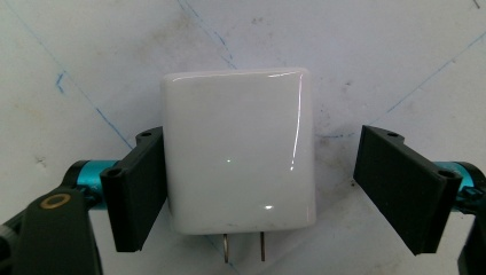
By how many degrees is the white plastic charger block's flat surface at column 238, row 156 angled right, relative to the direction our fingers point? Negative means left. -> 0
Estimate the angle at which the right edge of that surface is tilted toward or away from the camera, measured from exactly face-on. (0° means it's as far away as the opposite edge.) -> Toward the camera by 1°
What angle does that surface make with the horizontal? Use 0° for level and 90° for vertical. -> 0°
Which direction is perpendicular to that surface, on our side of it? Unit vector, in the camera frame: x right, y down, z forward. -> [0.01, 0.05, -1.00]
